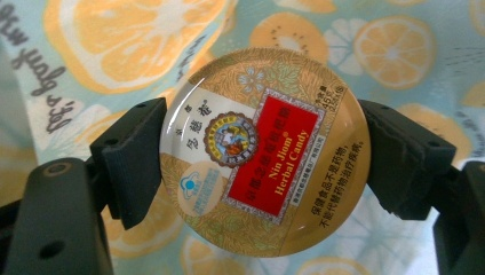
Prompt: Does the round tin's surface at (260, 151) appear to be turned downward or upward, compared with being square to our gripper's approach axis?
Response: Up.

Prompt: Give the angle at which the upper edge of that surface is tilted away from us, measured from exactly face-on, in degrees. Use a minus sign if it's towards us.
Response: -5

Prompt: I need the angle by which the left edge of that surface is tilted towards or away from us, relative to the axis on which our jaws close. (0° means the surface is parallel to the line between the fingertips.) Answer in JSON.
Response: {"direction": "none", "degrees": 0}

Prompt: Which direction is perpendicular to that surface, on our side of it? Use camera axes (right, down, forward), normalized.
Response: x=0.00, y=0.03, z=-1.00

